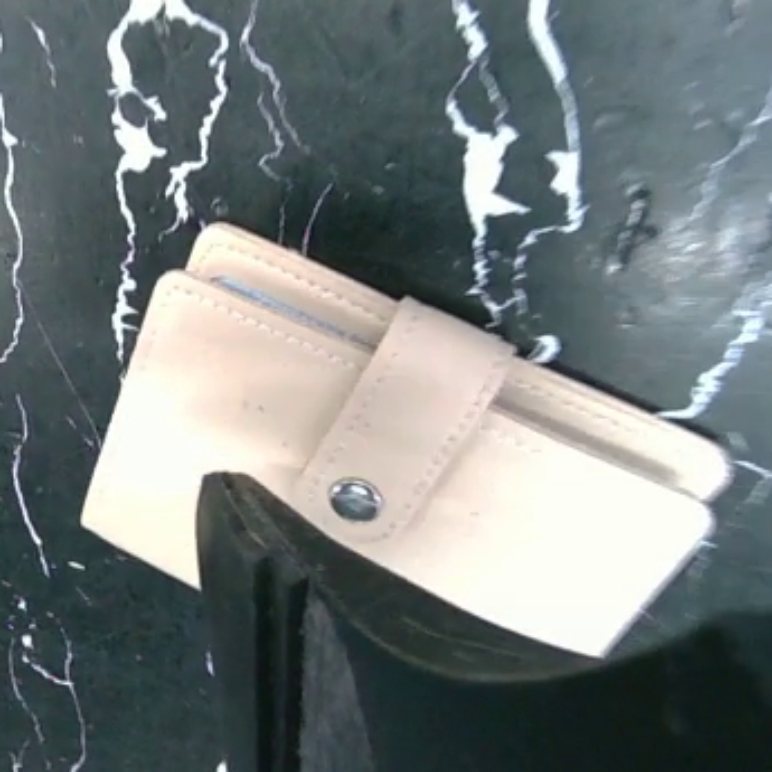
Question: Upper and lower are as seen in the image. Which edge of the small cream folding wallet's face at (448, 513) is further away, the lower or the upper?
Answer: lower

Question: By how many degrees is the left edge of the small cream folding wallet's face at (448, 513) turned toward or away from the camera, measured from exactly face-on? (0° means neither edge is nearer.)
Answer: away by 2°

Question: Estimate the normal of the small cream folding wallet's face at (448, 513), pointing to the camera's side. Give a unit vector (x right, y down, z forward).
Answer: (-0.08, 0.37, -0.92)

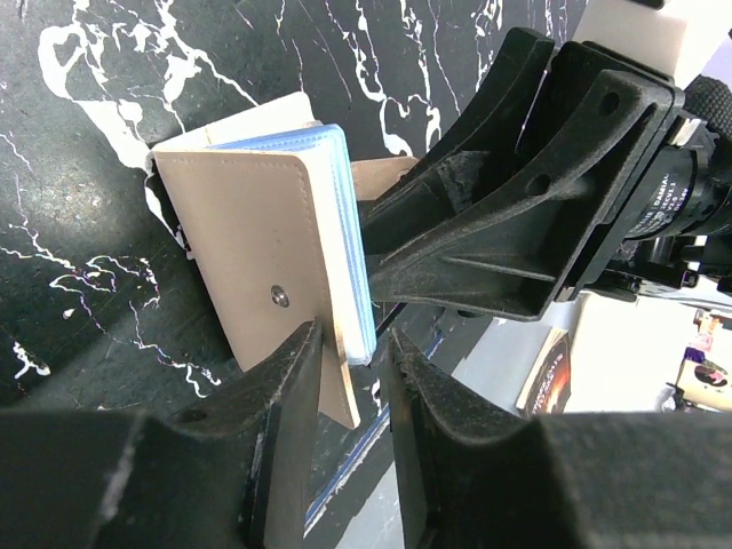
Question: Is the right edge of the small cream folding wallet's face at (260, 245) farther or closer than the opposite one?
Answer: closer

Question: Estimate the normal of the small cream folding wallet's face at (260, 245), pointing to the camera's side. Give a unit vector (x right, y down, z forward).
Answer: (-0.56, 0.49, -0.66)

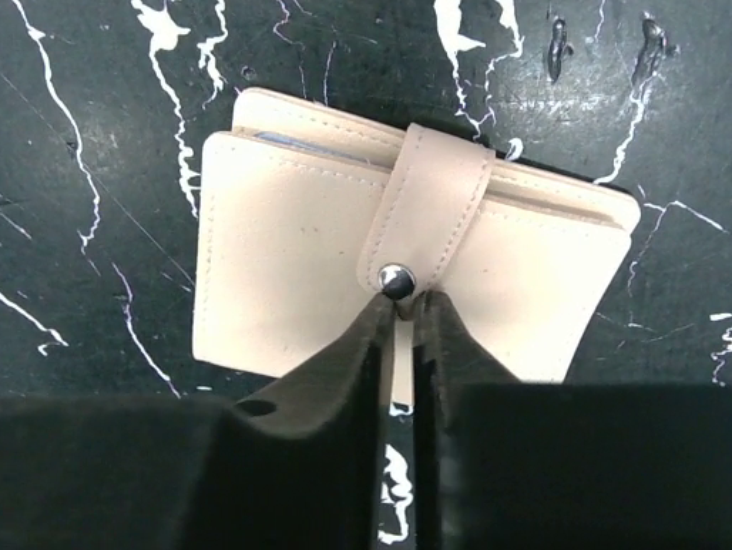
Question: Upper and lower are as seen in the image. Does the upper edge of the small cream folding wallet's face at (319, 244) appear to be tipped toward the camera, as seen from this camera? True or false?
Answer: true

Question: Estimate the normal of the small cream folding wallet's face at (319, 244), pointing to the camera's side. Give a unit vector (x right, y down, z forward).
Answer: (-0.09, 0.54, -0.84)

